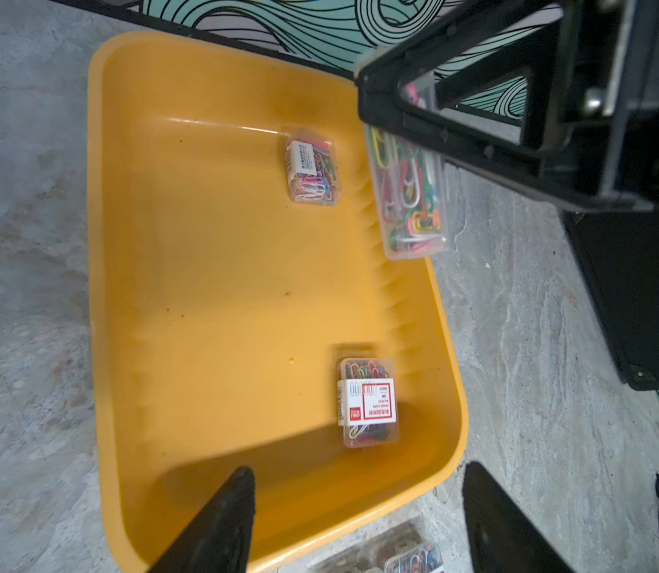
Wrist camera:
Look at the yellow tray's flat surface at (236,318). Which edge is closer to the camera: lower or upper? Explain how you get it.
Normal (right, down, forward): x=0.35, y=-0.31, z=-0.88
Result: Lower.
